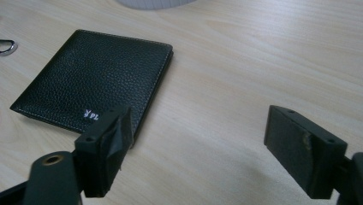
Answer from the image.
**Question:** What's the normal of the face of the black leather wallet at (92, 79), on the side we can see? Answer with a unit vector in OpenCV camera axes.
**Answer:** (-0.12, -0.47, -0.87)

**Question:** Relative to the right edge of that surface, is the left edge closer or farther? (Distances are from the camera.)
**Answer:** farther

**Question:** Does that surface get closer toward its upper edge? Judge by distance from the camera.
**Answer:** no

